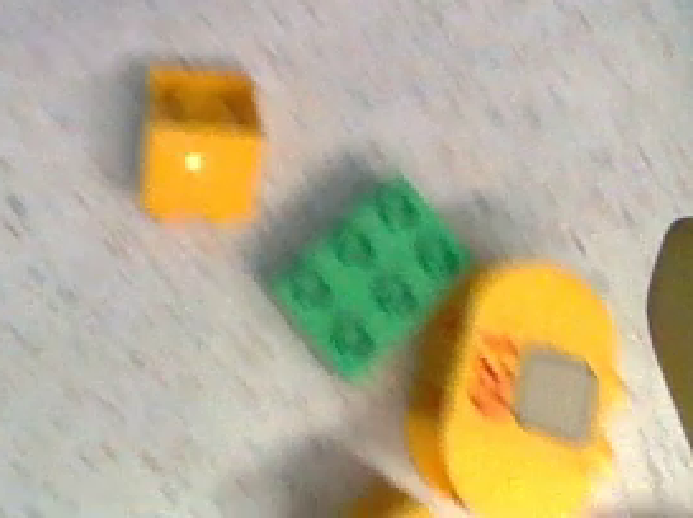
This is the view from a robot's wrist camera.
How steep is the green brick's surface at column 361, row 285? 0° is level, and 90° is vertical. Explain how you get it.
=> Normal (right, down, forward): [0.22, -0.03, -0.97]
Up: [0.24, -0.03, -0.97]
Result: 1 deg.
